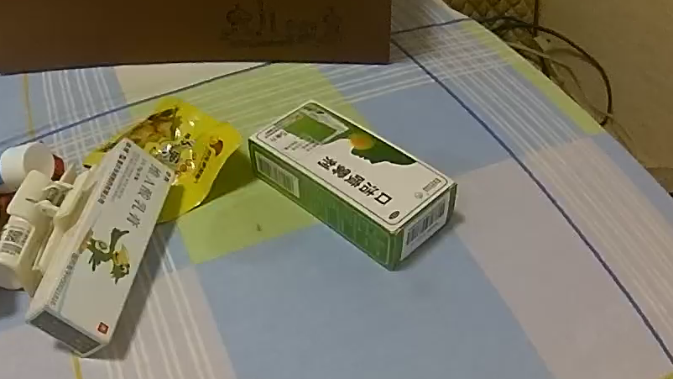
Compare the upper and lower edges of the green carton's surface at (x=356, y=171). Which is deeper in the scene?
Upper.

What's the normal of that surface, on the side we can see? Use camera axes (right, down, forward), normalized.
[-0.01, -0.73, -0.69]

